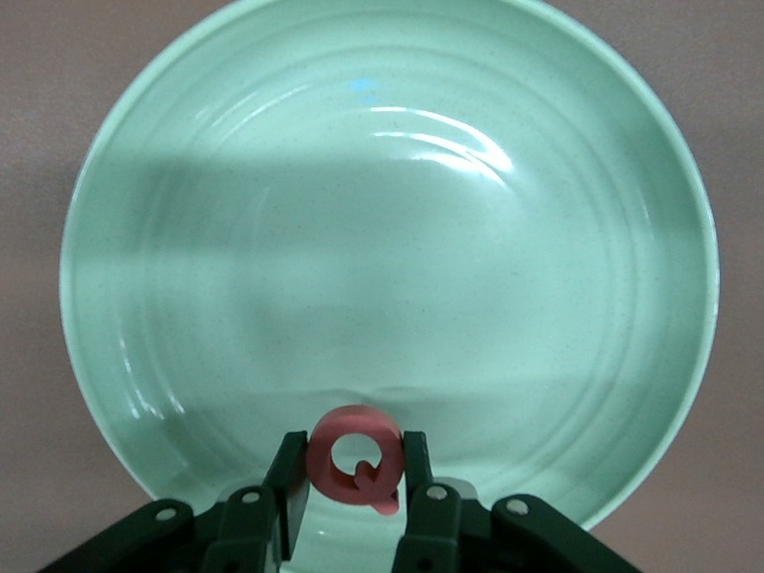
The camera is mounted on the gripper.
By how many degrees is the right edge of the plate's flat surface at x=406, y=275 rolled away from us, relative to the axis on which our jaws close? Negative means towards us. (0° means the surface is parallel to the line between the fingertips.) -1
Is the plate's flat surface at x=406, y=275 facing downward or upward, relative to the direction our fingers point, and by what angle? downward by 8°
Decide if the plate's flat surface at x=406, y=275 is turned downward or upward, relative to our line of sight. downward
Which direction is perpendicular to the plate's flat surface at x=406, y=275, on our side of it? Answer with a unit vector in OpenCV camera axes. x=-0.02, y=0.24, z=-0.97
